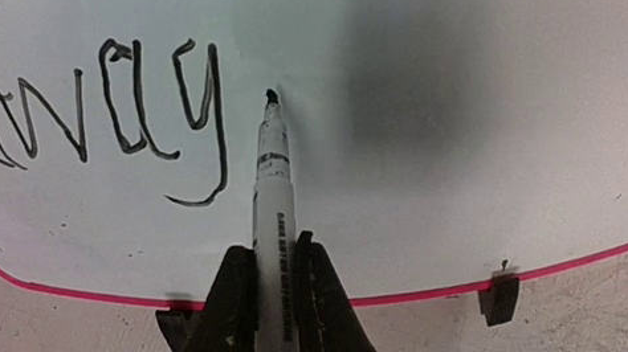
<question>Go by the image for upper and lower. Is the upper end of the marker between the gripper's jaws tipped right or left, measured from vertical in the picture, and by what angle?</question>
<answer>1 deg left</answer>
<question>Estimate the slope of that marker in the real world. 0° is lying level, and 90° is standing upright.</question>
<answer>30 deg</answer>
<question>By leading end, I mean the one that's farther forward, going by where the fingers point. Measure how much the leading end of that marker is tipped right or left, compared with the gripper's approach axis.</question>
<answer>0 deg</answer>
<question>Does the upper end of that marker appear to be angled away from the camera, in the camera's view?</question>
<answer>yes</answer>
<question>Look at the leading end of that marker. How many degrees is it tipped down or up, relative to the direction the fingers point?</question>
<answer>0 deg</answer>
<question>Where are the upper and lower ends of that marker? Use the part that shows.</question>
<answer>(272, 90) and (275, 351)</answer>
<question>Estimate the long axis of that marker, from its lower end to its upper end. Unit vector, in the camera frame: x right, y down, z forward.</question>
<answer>x=-0.08, y=-0.70, z=0.71</answer>
